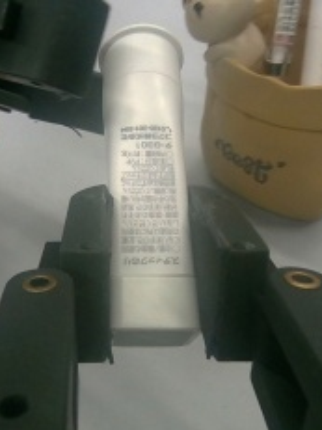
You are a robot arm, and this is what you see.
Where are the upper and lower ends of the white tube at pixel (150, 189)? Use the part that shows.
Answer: (143, 25) and (156, 345)
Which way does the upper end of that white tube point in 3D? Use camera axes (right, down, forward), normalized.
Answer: x=-0.05, y=-0.88, z=0.48
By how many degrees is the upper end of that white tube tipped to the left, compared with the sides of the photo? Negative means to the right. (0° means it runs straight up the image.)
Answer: 2
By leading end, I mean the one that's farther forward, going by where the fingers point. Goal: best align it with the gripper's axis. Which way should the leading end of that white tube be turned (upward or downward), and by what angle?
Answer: turn it 44 degrees down
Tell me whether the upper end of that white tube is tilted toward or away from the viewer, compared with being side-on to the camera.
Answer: away
